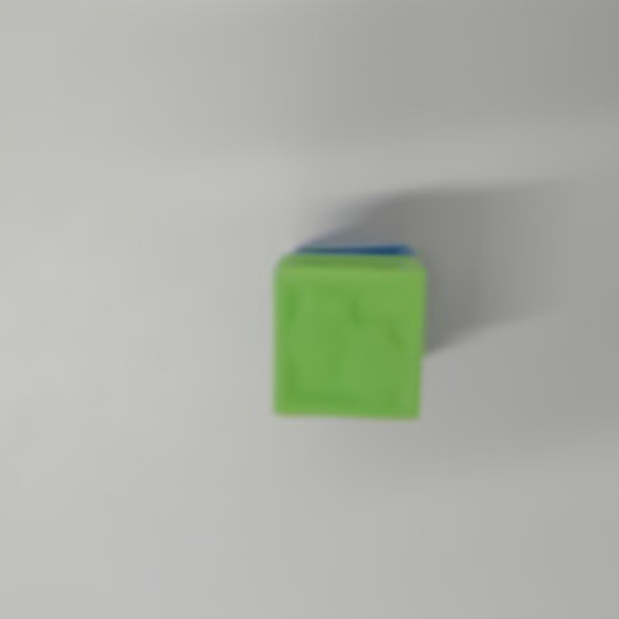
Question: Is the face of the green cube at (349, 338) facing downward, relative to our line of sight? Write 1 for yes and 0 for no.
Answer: 1

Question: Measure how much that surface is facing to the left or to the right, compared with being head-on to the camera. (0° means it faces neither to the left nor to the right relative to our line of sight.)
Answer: 2 deg left

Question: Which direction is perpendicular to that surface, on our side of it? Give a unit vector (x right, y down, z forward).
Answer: (-0.07, 0.13, -0.99)

